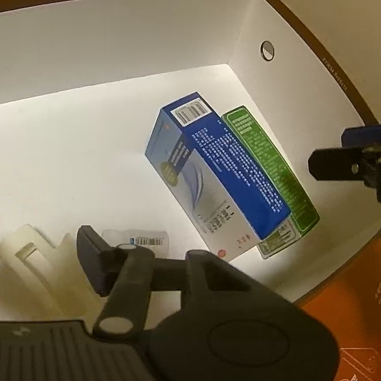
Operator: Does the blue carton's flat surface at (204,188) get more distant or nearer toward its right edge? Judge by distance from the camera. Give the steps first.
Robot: Normal (right, down, forward): [-0.73, 0.41, -0.55]
Result: Nearer
